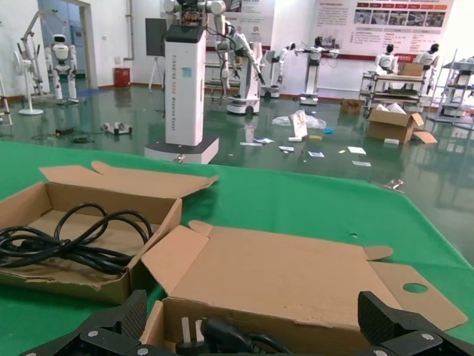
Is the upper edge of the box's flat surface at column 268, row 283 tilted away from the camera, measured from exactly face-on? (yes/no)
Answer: yes
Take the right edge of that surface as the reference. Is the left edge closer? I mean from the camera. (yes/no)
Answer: yes
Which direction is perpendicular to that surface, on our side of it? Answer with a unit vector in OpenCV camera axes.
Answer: (0.10, -0.98, -0.16)
